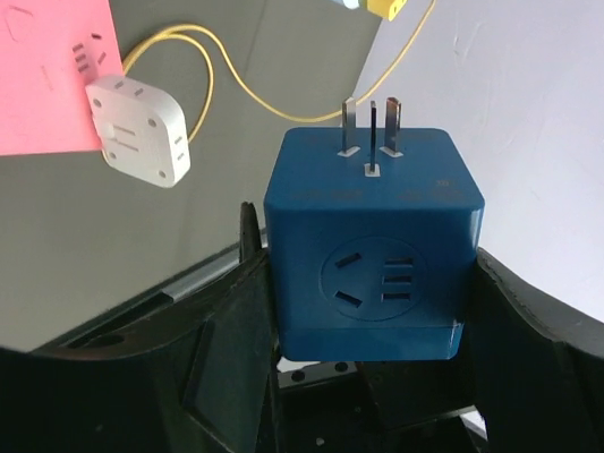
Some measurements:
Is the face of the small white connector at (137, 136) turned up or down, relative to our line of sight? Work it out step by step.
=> Normal (right, down, forward): (-0.41, 0.66, -0.62)
Result: Down
